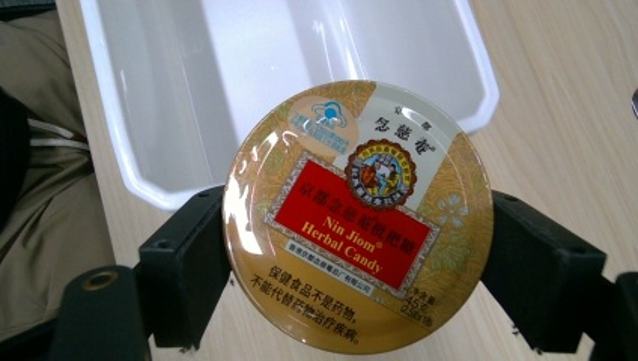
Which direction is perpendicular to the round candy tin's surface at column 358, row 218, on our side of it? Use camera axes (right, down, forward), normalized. [0.04, -0.04, -1.00]
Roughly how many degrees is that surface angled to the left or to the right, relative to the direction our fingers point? to the right by 2°
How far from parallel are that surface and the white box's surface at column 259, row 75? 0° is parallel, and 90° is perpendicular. 8°
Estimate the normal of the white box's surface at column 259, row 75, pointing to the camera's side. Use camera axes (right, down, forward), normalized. [0.12, -0.16, -0.98]
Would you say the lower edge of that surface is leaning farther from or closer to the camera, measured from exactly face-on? closer to the camera
